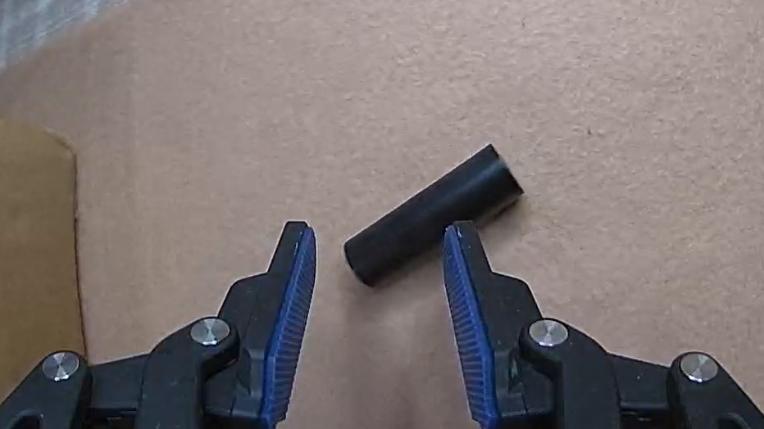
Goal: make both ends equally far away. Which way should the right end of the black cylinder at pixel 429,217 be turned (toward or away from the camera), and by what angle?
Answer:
turn it 13° away from the camera
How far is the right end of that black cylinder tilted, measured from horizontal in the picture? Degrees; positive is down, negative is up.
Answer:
-33
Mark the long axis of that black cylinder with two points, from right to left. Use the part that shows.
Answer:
507,164 and 350,268
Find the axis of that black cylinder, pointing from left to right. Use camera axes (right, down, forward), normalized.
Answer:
x=0.79, y=-0.53, z=-0.29
